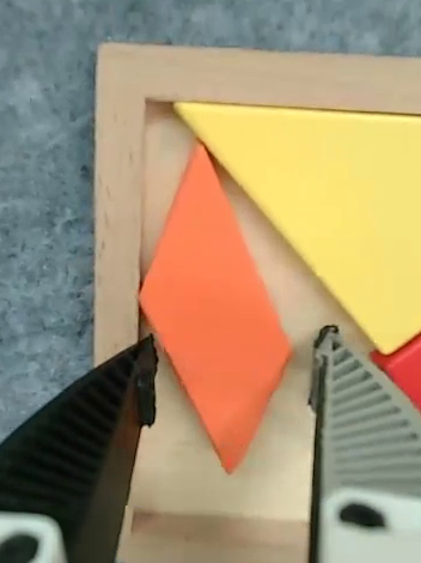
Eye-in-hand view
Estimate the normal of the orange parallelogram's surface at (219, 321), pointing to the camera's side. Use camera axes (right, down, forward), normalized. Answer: [0.12, 0.29, -0.95]
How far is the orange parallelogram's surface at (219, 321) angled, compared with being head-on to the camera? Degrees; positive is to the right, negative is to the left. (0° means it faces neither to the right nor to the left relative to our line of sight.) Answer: 8
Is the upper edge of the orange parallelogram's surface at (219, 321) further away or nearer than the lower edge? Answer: Nearer.
